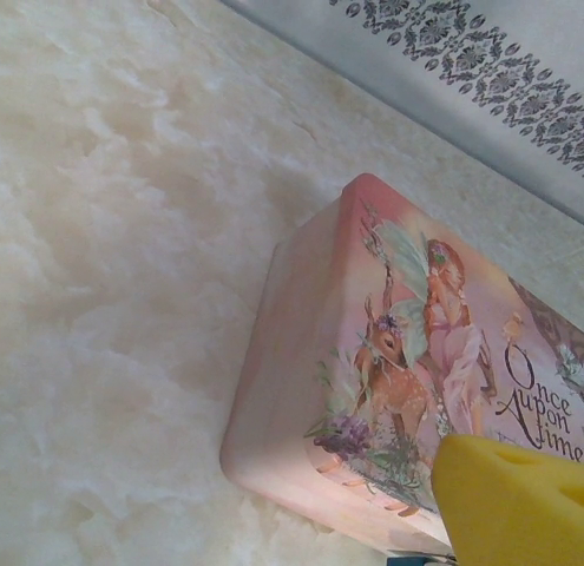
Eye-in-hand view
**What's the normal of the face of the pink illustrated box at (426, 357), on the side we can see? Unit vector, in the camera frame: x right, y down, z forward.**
[0.62, -0.40, -0.67]

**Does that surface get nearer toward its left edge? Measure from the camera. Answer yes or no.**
Yes.

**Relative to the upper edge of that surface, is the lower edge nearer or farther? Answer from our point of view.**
Nearer.

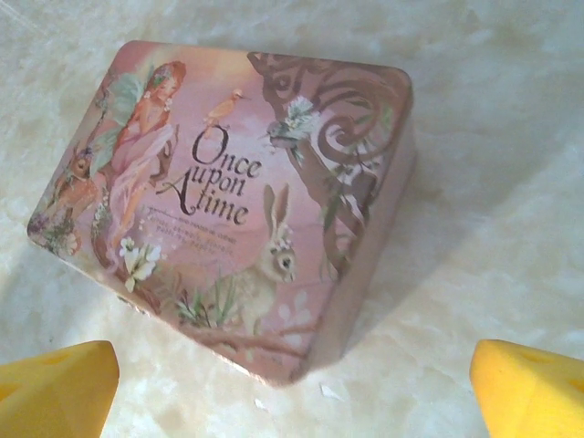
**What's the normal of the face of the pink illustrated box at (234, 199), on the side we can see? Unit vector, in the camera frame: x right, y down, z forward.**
[-0.37, -0.28, -0.88]

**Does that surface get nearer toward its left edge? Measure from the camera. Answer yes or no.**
No.

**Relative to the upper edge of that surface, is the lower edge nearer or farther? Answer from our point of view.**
Nearer.

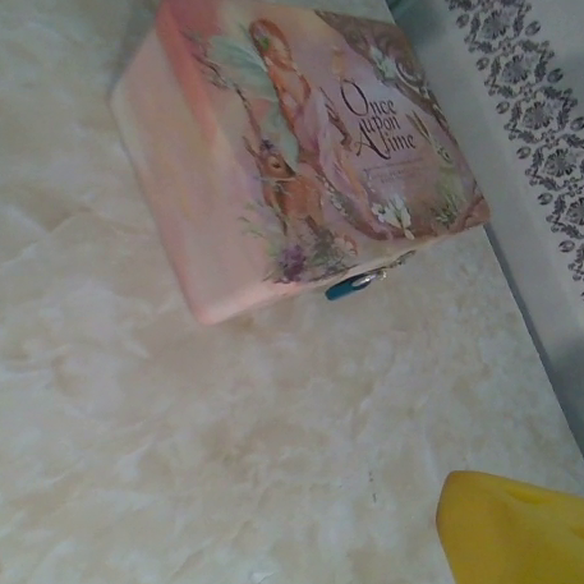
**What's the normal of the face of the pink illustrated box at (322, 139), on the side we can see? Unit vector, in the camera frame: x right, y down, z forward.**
[0.67, -0.31, -0.67]

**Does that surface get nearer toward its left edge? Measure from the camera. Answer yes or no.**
Yes.

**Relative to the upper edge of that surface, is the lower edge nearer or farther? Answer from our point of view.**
Nearer.

